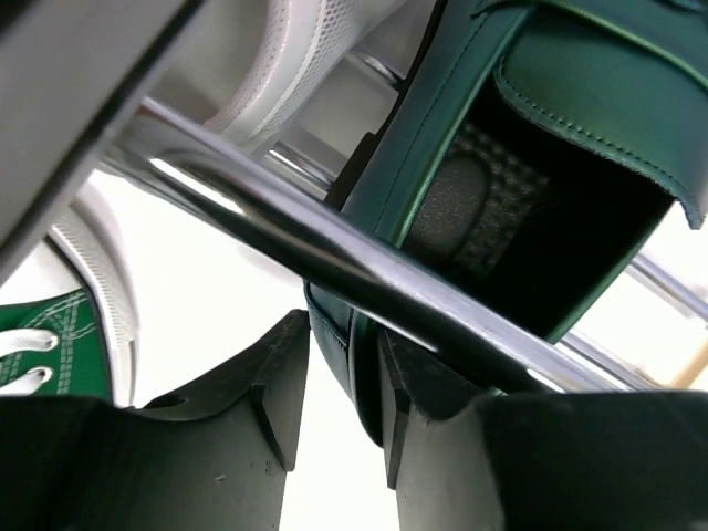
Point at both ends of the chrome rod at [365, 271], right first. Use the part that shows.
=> [613, 416] and [121, 128]
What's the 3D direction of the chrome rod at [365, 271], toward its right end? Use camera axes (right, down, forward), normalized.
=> x=0.85, y=0.49, z=0.20
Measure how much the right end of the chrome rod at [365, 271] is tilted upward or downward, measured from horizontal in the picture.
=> 30 degrees down
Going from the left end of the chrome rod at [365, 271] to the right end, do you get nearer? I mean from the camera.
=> nope
